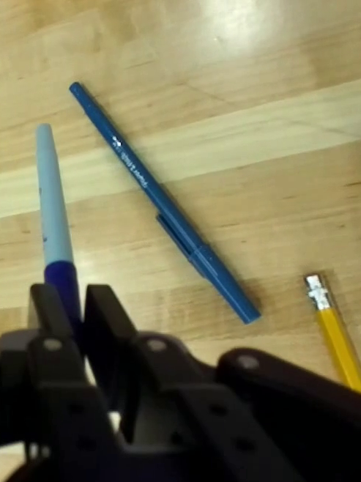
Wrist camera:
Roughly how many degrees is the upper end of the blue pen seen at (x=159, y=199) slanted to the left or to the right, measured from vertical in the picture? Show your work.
Ends: upper (x=72, y=83); lower (x=251, y=321)
Result: 37° left
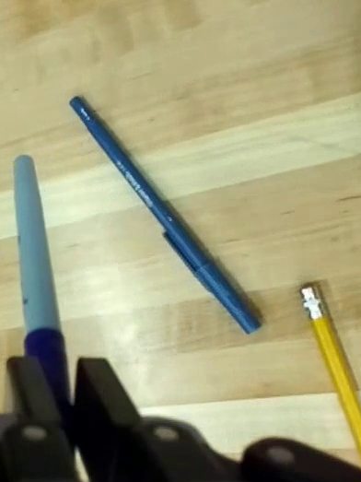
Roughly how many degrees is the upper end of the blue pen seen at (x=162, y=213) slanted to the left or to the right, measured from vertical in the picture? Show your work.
Ends: upper (x=73, y=98); lower (x=253, y=331)
Result: 38° left
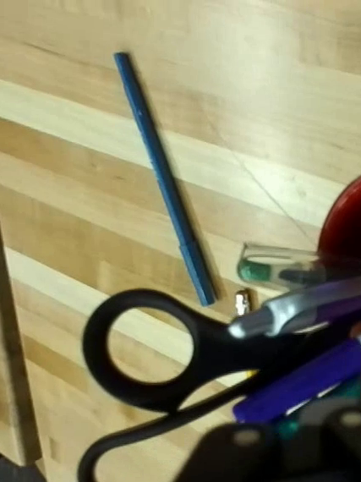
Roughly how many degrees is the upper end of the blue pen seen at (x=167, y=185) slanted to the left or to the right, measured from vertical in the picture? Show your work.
Ends: upper (x=119, y=52); lower (x=210, y=304)
Result: 20° left
